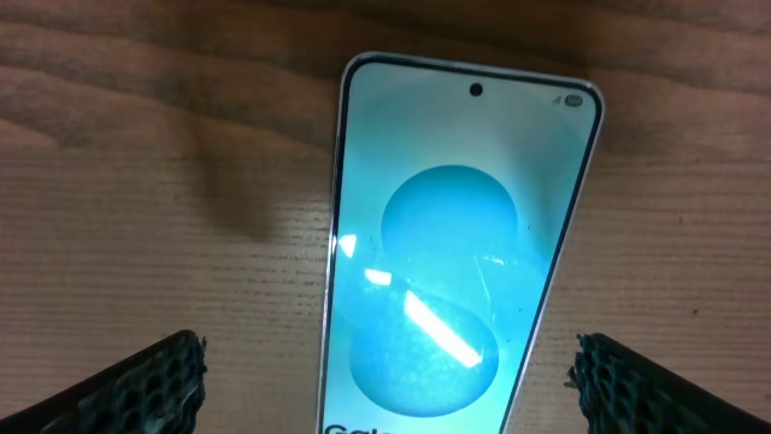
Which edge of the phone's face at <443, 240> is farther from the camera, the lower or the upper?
the lower edge

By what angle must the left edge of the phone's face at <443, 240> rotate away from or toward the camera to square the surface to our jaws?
turn it toward the camera by 1°

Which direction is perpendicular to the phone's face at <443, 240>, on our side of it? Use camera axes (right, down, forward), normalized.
[-0.02, 0.35, -0.94]

